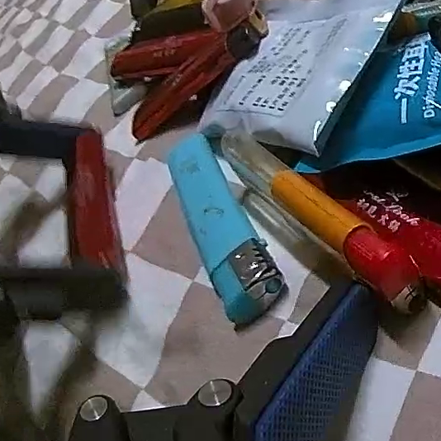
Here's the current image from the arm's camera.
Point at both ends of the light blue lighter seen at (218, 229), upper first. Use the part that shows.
(181, 140) and (263, 314)
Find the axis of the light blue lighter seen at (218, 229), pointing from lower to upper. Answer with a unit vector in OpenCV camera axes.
(-0.29, -0.56, 0.77)
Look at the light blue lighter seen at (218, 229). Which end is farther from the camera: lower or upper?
Upper
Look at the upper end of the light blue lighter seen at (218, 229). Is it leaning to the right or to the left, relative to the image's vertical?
Left
